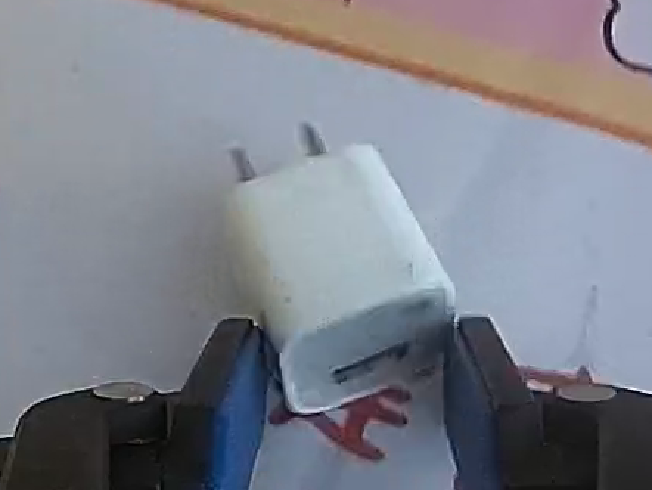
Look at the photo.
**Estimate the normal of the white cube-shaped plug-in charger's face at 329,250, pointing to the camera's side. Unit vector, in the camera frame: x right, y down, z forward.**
(-0.09, -0.61, -0.79)

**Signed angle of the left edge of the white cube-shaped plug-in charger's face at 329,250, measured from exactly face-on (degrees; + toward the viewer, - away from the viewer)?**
-6

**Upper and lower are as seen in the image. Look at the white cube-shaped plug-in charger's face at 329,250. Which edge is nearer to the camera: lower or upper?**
lower

